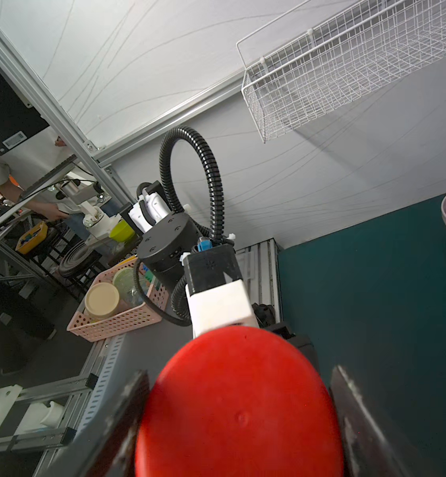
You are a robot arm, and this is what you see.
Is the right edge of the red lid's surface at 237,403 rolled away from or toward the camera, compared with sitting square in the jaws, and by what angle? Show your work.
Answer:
Normal (right, down, forward): (0.02, -0.61, -0.79)
Line between the fingertips: (1.00, 0.01, -0.05)
Result: 3 deg away from the camera
